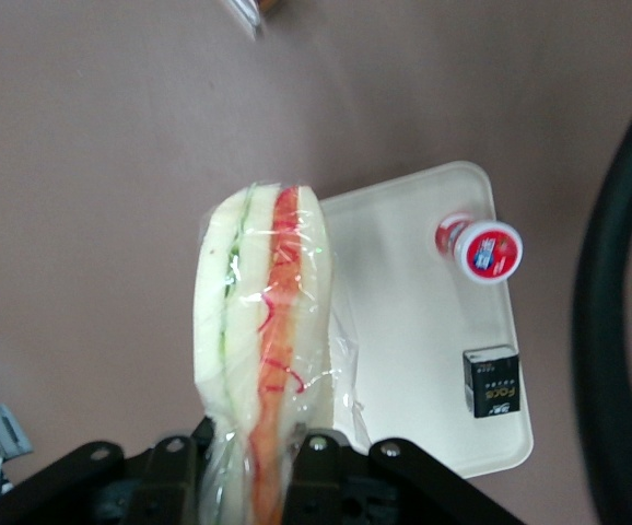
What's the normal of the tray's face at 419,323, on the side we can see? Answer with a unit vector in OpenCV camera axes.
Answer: (0.05, 0.26, -0.97)
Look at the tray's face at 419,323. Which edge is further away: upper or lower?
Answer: lower
